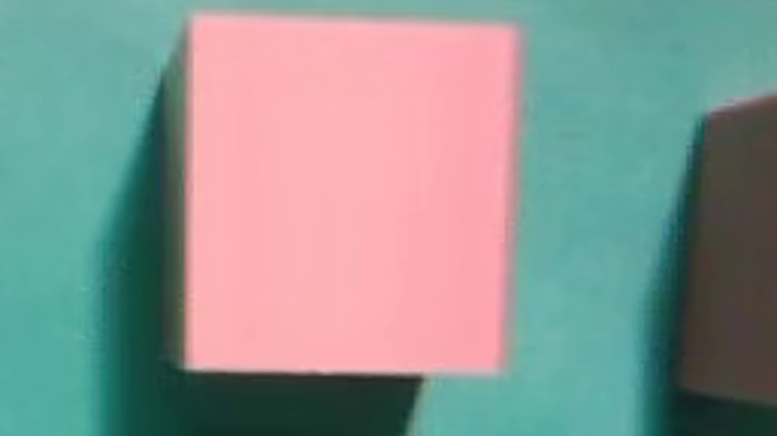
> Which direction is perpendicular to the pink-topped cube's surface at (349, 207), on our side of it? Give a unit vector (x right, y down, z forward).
x=0.21, y=0.01, z=-0.98
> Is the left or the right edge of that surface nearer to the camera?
Left.
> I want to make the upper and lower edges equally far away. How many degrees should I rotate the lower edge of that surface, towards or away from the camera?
0 degrees.
